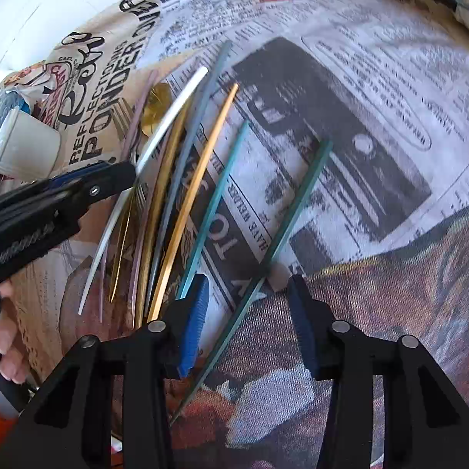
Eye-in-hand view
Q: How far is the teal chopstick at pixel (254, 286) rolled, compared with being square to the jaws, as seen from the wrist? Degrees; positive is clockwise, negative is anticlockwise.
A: 28
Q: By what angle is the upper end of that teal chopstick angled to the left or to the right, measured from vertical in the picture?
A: right by 29 degrees
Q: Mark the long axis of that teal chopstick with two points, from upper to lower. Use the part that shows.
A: (328, 139) and (170, 423)
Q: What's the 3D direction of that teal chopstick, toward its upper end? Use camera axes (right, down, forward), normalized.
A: (0.46, -0.89, -0.07)
